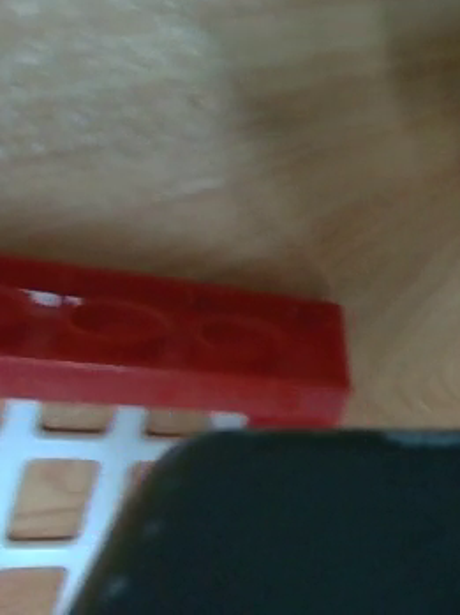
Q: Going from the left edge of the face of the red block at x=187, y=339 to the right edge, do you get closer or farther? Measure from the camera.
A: Farther
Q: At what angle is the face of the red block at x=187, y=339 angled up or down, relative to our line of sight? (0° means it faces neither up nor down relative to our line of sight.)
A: 53 degrees up
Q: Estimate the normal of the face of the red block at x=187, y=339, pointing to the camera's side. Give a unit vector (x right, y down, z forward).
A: [0.17, -0.81, -0.56]
